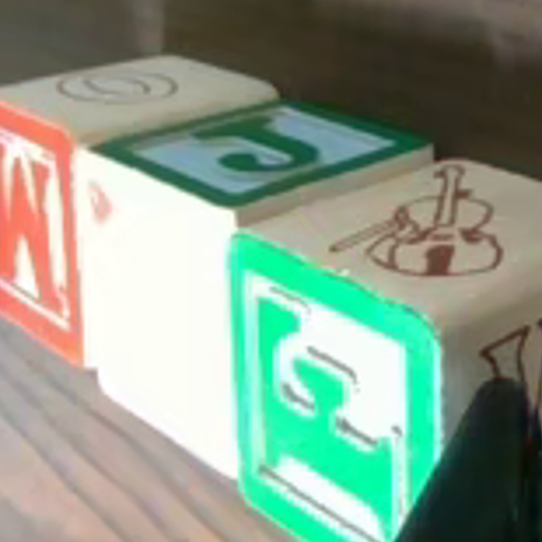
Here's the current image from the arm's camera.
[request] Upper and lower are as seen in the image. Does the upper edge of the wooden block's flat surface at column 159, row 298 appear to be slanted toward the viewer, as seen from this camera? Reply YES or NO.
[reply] YES
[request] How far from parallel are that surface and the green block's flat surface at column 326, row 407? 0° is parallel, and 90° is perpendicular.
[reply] 1°
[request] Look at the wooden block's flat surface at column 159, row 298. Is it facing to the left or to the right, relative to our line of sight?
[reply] to the left
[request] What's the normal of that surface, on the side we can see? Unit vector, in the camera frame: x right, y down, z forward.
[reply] [-0.80, 0.25, -0.55]
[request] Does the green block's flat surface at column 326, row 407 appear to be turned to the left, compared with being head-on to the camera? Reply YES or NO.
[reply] YES
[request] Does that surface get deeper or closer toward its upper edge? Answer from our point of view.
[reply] closer
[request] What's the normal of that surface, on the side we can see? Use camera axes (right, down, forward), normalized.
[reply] [-0.79, 0.26, -0.55]
